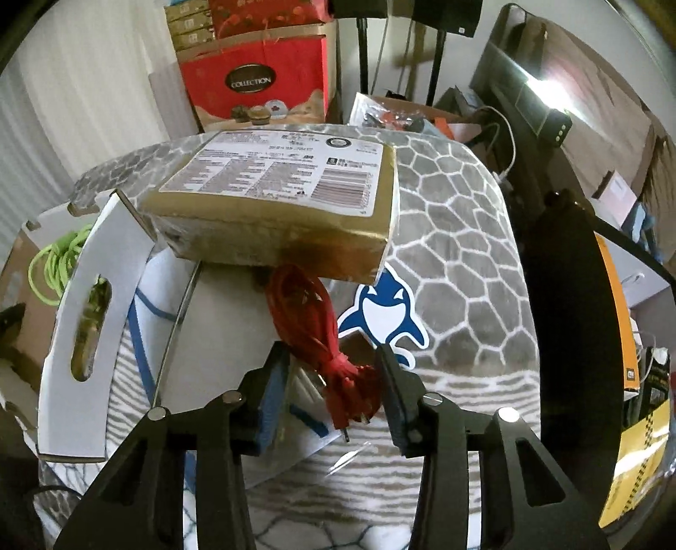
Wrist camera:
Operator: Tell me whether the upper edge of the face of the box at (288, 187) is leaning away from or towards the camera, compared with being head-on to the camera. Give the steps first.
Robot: Normal (right, down, forward): (0.04, -0.57, -0.82)
Result: Away.
